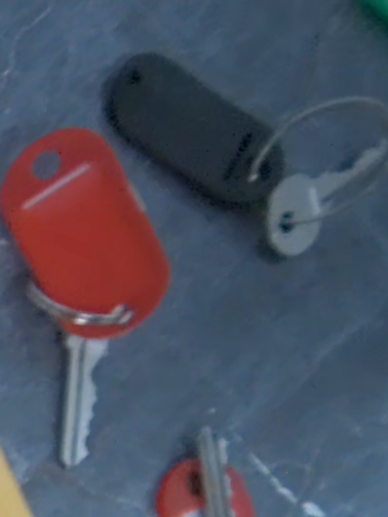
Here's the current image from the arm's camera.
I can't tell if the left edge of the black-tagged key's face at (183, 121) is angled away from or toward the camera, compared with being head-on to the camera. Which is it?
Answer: Toward
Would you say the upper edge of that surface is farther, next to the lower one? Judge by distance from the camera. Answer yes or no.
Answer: Yes
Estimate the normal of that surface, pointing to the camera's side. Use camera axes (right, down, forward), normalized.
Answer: [0.66, -0.34, -0.67]
